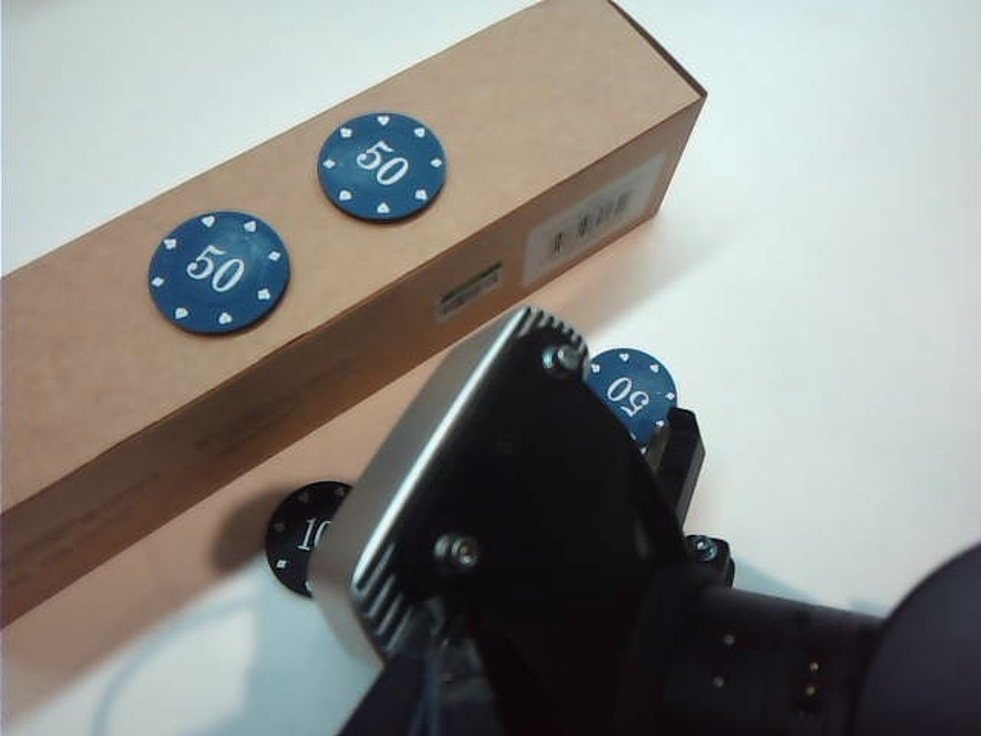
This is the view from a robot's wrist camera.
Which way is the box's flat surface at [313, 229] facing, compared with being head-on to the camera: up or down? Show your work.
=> Normal (right, down, forward): x=0.03, y=-0.34, z=-0.94
Result: up
